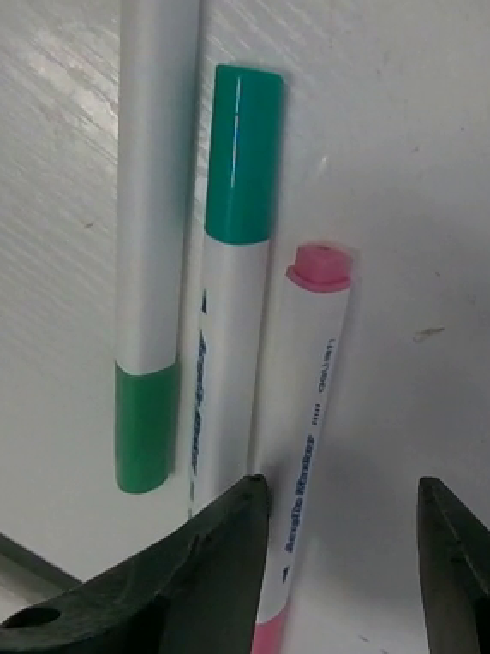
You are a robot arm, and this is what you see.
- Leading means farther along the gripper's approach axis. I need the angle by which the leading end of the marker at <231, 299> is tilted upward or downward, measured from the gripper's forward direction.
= 68° upward.
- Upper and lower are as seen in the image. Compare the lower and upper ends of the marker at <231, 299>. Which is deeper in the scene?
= The lower end.
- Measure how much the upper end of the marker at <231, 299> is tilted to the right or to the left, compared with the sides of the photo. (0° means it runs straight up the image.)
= 5° to the right.
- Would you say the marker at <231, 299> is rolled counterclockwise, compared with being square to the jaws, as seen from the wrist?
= No.
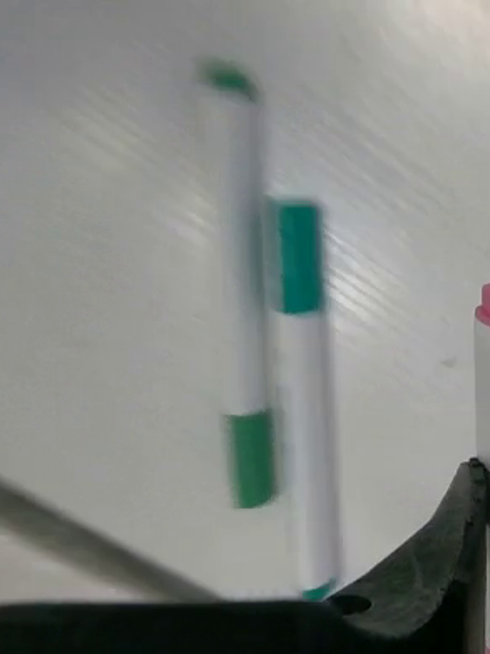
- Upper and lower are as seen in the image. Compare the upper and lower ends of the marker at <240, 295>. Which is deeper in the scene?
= The lower end.
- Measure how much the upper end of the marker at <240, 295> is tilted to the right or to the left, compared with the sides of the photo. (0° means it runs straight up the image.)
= 3° to the left.
